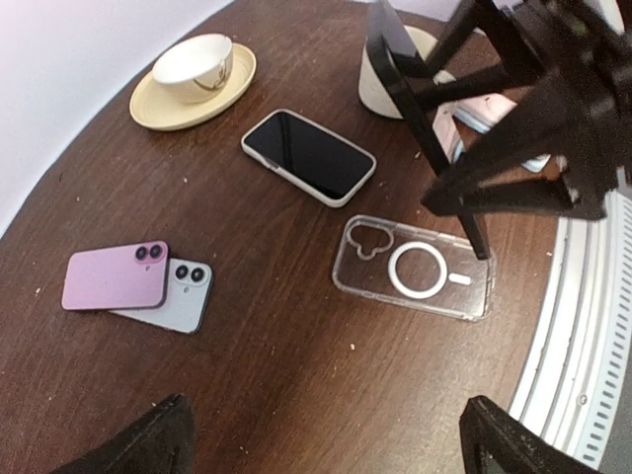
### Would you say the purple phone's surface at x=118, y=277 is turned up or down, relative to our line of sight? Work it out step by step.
Normal (right, down, forward): [-0.09, -0.43, -0.90]
Result: up

